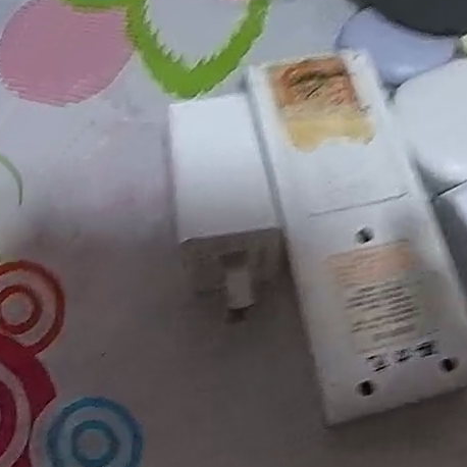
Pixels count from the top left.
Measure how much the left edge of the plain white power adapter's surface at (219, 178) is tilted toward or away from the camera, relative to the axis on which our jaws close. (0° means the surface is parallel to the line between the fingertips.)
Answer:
0°
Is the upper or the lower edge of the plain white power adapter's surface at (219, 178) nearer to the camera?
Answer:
lower
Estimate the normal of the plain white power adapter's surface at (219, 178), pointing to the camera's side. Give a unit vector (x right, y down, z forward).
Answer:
(0.01, -0.56, -0.83)
